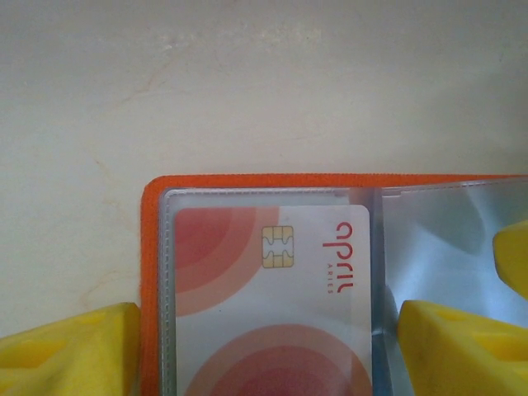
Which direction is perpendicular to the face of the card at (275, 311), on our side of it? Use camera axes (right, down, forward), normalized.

x=0.06, y=-0.02, z=-1.00

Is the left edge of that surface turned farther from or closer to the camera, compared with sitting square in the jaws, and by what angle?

4 degrees closer

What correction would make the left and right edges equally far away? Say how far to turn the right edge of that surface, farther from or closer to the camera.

Turn it 6 degrees closer to the camera

